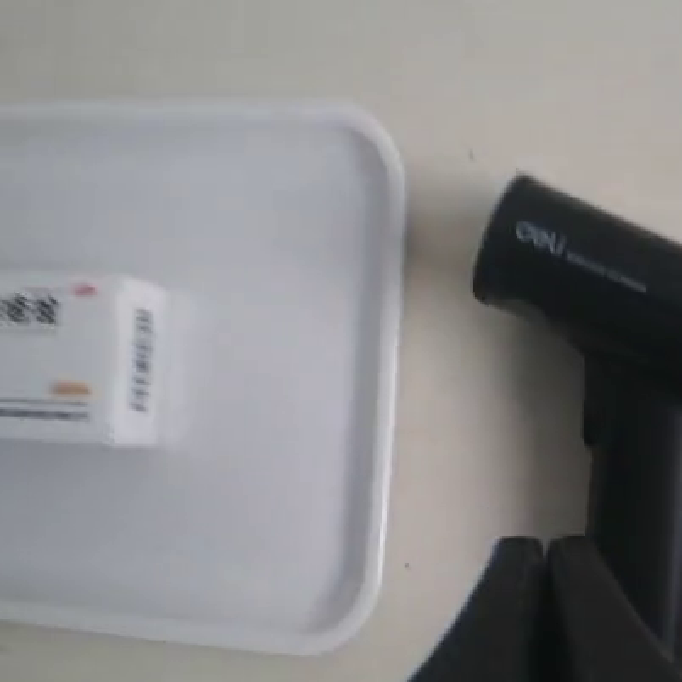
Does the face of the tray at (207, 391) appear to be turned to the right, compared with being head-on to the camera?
nope

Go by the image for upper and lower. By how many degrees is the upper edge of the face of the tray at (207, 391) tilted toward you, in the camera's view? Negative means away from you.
-2

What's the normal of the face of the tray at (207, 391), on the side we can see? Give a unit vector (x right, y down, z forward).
[-0.41, -0.08, -0.91]

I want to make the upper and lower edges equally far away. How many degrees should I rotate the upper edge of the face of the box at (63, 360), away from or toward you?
turn it 5° toward me

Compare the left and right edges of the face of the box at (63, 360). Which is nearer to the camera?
the right edge

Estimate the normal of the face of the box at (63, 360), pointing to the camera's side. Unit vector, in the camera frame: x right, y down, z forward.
[-0.39, -0.09, -0.92]

